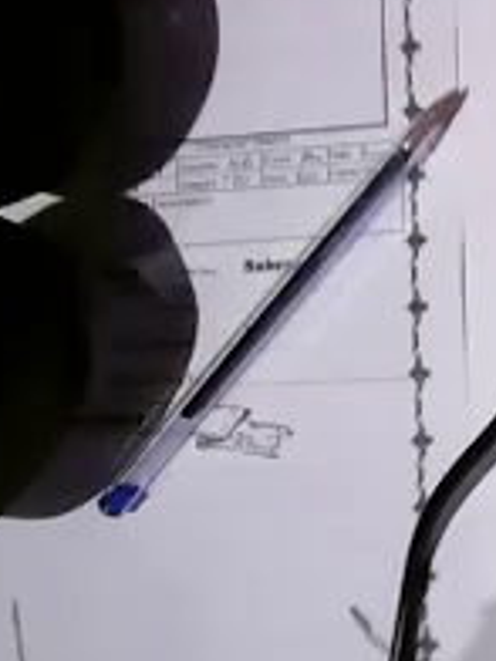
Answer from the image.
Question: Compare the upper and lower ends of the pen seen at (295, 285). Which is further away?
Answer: lower

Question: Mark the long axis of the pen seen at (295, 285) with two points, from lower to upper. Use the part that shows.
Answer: (104, 513) and (461, 89)

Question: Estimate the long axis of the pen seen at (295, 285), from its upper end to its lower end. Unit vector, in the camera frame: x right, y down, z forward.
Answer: [-0.50, 0.69, 0.52]

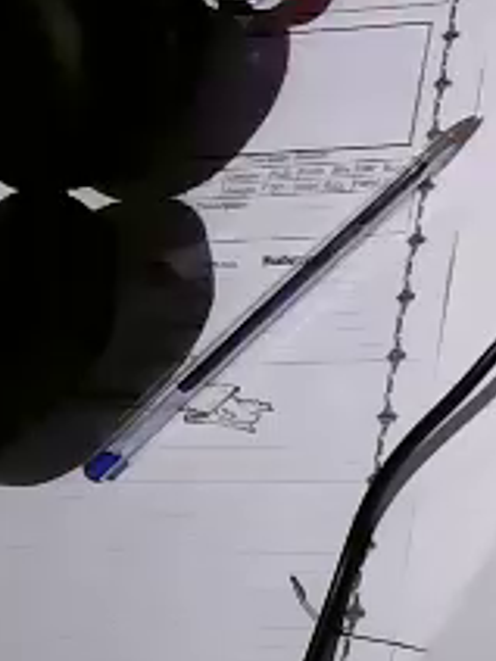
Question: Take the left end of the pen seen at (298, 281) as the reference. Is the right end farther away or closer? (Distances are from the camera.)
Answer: closer

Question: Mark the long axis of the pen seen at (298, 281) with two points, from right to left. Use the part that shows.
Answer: (476, 118) and (89, 478)

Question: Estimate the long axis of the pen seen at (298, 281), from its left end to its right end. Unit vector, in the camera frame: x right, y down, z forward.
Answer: [0.62, -0.66, -0.42]

